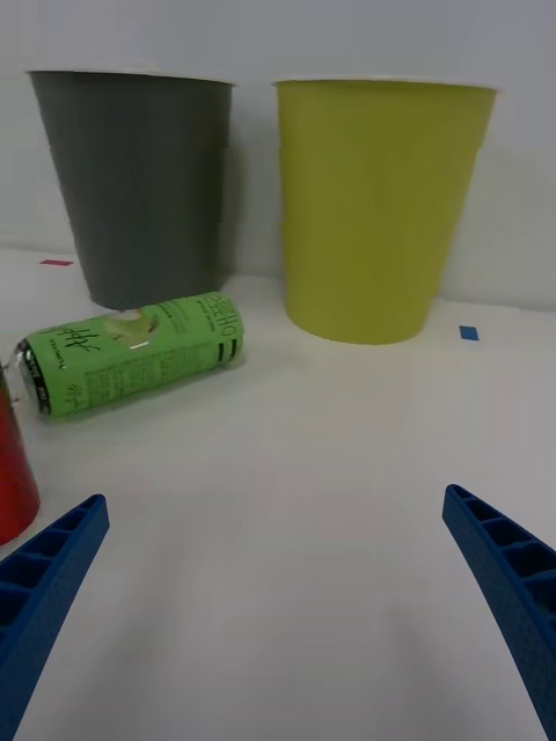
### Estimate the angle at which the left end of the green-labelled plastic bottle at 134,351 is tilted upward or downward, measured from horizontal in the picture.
16° down.

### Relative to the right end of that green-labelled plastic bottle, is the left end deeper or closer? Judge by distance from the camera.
Closer.

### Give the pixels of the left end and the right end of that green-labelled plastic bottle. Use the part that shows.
14,385 and 241,321

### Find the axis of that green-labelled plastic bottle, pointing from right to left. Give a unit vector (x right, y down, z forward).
[-0.78, 0.29, -0.56]

